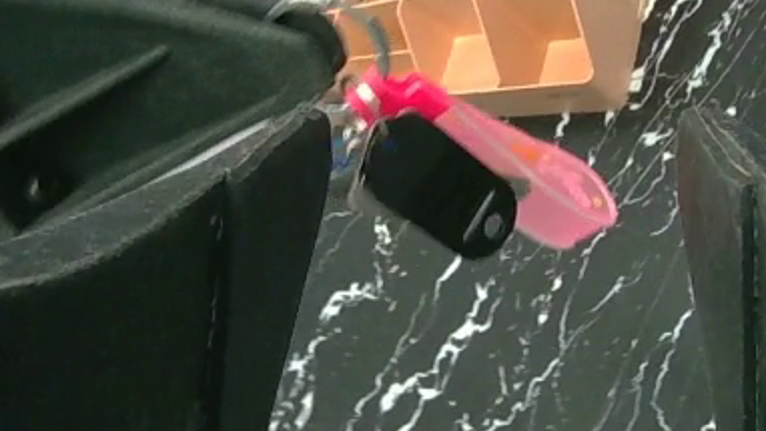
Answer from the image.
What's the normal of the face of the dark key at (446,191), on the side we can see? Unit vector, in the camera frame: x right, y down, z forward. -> (0.35, 0.29, -0.89)
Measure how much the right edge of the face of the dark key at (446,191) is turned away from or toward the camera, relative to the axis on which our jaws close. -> away from the camera by 30°
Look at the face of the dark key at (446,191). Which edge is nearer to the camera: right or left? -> the left edge
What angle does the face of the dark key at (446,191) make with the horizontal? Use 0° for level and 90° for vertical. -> 79°
